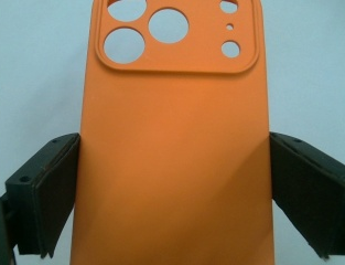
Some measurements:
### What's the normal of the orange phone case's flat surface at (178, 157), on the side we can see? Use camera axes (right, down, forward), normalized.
(0.09, -0.16, -0.98)

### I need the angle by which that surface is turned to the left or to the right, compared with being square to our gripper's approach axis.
left by 1°

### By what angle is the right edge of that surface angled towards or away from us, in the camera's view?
away by 6°

